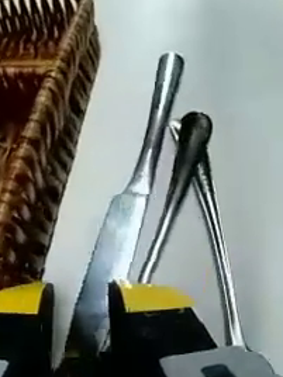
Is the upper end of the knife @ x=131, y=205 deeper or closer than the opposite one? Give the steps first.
Ends: upper x=175, y=53; lower x=73, y=352
Axis, lower to upper (right, down, forward): x=0.27, y=-0.85, z=0.46
Result: Deeper

